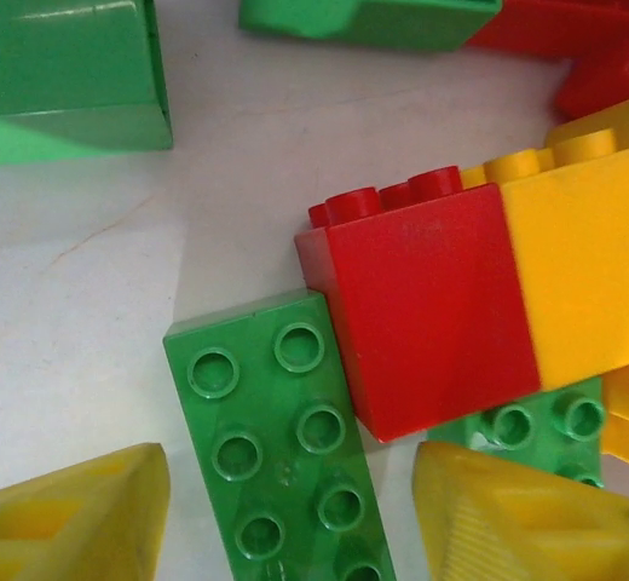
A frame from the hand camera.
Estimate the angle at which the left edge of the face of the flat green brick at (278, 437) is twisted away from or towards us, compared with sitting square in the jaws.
6° towards us.
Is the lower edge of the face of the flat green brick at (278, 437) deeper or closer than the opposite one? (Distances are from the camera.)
Deeper.
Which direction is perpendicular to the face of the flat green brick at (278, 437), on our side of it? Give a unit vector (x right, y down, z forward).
[0.16, 0.11, -0.98]
